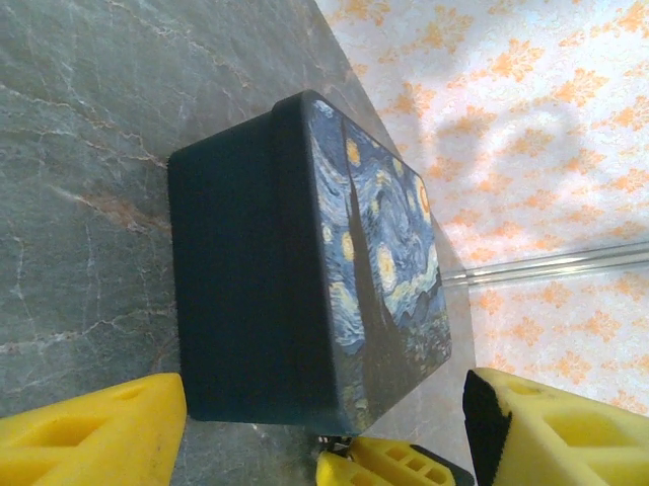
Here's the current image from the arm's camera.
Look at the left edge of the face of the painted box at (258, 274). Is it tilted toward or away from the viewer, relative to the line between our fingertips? away from the viewer
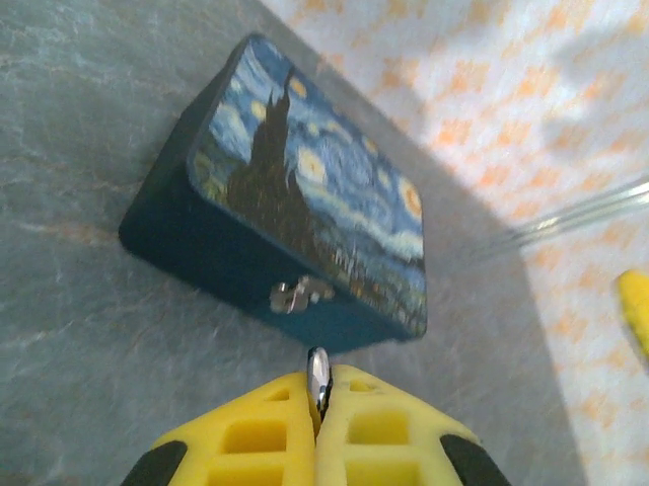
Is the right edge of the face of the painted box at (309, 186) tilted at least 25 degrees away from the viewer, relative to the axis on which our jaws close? yes
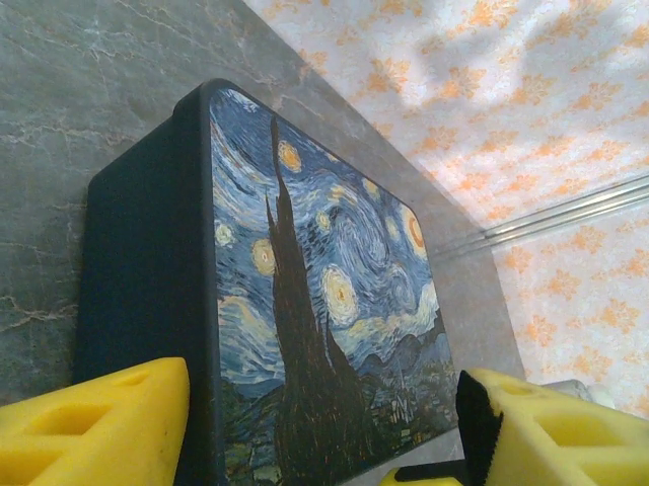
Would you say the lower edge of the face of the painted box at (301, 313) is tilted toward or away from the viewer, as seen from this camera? toward the viewer
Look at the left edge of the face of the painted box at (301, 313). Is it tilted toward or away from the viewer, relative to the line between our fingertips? toward the viewer
